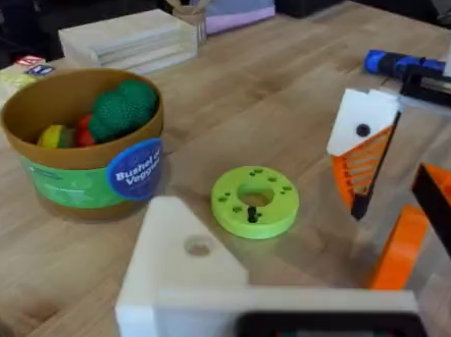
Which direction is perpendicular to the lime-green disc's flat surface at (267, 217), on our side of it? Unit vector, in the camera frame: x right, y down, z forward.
[0.03, -0.75, -0.67]

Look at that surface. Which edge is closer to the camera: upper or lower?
lower

